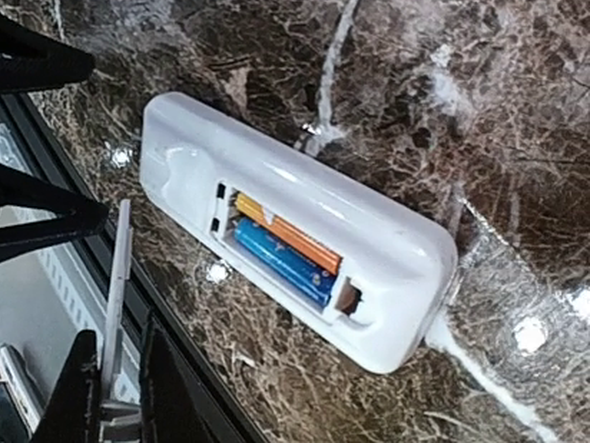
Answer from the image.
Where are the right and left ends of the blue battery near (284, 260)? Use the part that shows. (332, 296) and (237, 223)
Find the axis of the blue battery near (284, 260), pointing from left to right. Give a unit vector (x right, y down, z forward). x=0.71, y=0.49, z=-0.50
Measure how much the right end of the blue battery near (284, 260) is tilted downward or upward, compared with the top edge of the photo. 38° down
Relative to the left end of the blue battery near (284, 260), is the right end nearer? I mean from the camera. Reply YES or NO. YES
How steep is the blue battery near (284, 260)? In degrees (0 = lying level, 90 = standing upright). 3°
